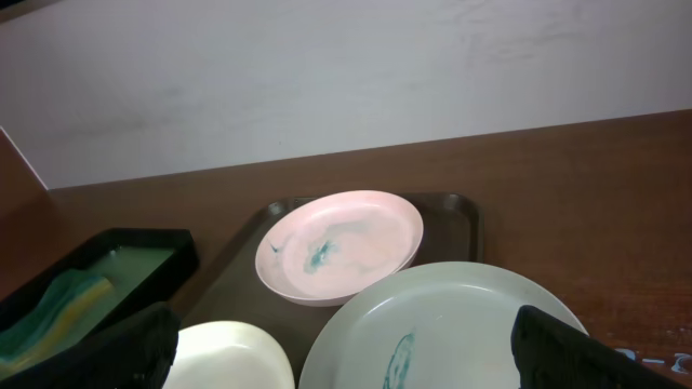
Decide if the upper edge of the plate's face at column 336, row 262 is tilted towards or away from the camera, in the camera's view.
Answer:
Away from the camera.
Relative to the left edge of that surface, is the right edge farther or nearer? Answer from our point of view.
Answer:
Nearer.
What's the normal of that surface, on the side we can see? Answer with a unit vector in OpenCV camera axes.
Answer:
x=-0.23, y=-0.84, z=-0.49
